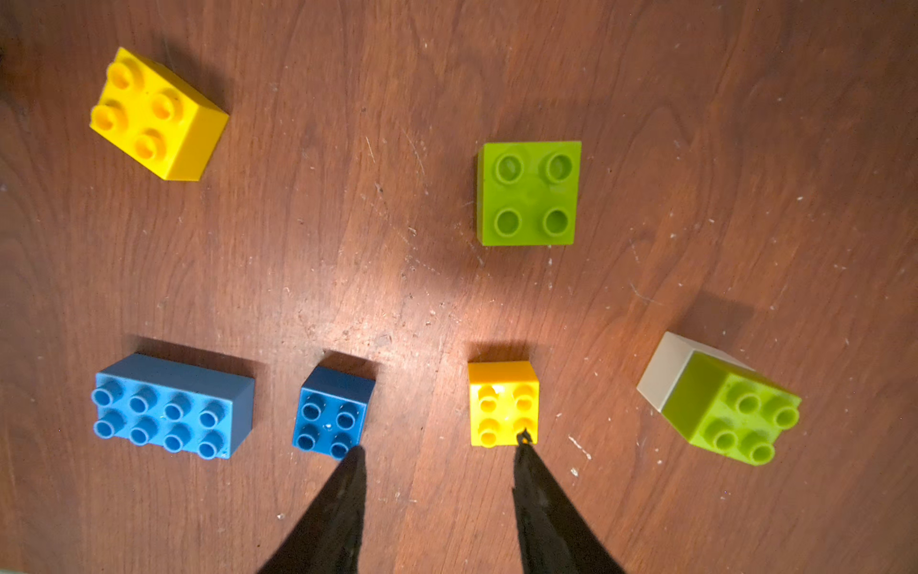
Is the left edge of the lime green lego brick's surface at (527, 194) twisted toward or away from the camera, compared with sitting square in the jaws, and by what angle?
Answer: away by 1 degree
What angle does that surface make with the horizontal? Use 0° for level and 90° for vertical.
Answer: 1 degree
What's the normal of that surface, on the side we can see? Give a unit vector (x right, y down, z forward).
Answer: (0.00, 0.27, -0.96)
